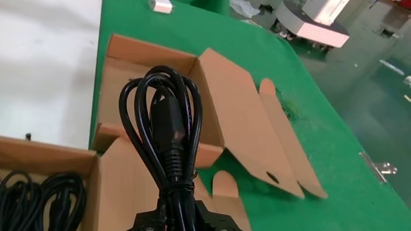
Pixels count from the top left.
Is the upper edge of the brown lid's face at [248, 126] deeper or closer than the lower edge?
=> deeper
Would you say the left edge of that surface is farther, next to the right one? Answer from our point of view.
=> no
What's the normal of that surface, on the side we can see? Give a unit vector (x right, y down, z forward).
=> [0.65, -0.61, -0.46]
